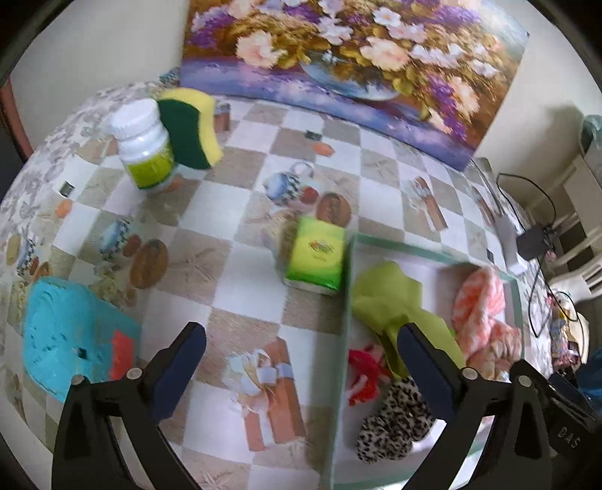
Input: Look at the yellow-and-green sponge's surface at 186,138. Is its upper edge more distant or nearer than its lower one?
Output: Nearer.
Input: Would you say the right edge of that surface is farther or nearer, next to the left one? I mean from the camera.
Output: Nearer.
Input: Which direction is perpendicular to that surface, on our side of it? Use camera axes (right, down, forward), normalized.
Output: (-0.25, 0.85, -0.46)
